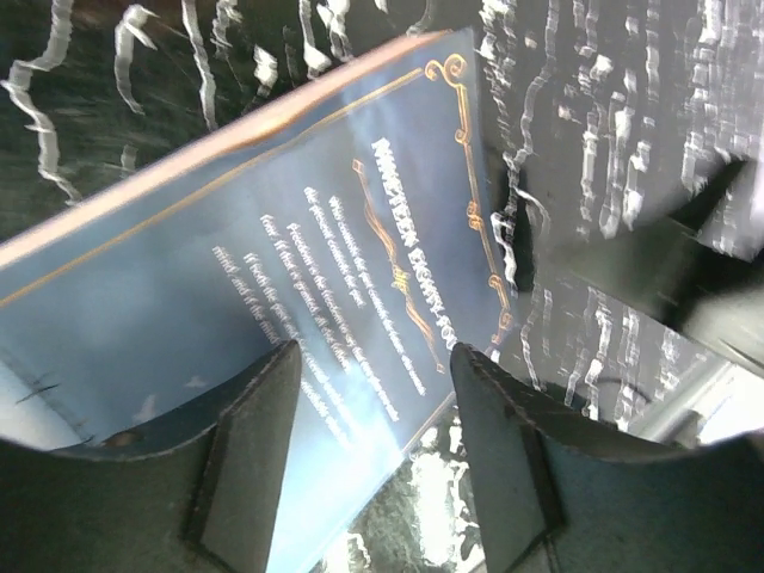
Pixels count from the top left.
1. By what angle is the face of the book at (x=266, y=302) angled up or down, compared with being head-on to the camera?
12 degrees down
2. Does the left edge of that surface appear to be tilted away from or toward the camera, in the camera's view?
Toward the camera
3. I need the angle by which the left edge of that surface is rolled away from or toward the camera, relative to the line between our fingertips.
42 degrees toward the camera
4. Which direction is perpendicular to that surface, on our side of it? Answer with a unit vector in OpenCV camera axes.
[0.67, 0.16, -0.73]
